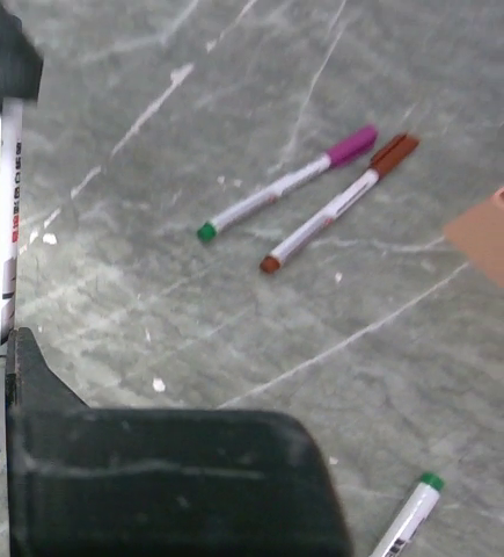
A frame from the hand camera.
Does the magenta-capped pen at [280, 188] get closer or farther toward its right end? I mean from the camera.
Farther

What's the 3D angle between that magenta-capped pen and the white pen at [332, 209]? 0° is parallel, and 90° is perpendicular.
9 degrees

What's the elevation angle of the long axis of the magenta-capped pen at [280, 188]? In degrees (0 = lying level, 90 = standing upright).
0 degrees

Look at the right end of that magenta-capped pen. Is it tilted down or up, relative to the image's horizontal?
Up

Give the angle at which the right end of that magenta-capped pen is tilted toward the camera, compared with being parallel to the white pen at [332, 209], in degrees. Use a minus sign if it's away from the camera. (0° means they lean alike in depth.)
1

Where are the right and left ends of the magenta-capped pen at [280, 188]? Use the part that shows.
[378, 132] and [197, 235]

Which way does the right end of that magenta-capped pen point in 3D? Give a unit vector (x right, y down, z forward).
[0.74, -0.48, 0.47]

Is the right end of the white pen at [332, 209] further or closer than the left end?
Further

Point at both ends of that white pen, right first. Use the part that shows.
[415, 138] and [262, 270]

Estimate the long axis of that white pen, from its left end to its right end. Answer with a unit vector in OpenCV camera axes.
[0.64, -0.60, 0.48]

